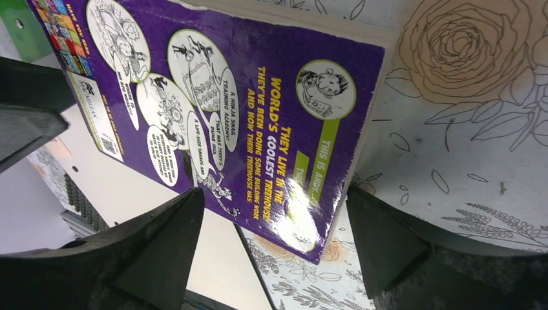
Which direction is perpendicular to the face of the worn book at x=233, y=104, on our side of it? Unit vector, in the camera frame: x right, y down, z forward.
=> (-0.48, 0.53, -0.70)
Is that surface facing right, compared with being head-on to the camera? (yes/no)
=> no
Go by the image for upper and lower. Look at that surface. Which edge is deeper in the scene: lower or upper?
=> lower
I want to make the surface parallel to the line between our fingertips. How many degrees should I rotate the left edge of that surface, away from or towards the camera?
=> turn it towards the camera by 28 deg
